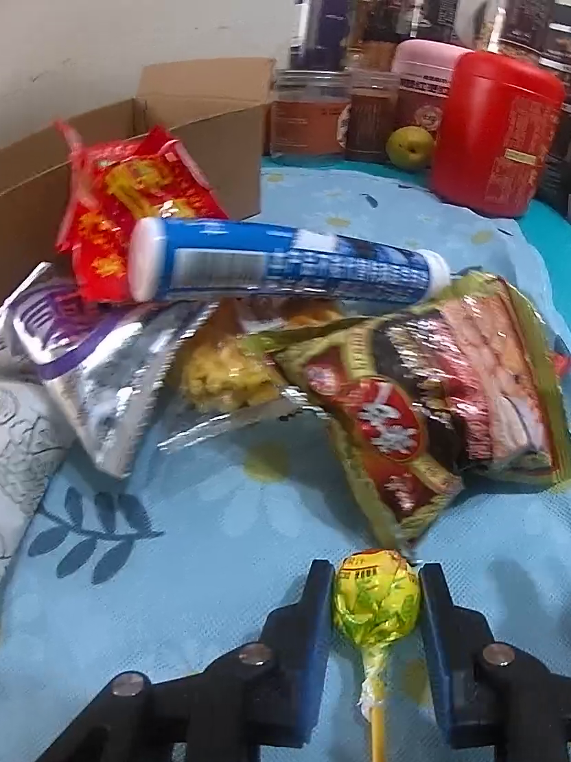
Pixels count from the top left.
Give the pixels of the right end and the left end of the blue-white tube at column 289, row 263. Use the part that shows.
column 448, row 286 and column 129, row 260
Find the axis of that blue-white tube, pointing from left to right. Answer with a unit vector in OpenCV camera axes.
x=0.82, y=-0.10, z=0.57
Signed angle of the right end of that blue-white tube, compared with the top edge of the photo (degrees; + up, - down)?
-5
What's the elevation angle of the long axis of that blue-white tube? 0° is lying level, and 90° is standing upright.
21°.
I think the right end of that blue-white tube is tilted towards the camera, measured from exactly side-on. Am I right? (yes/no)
No.
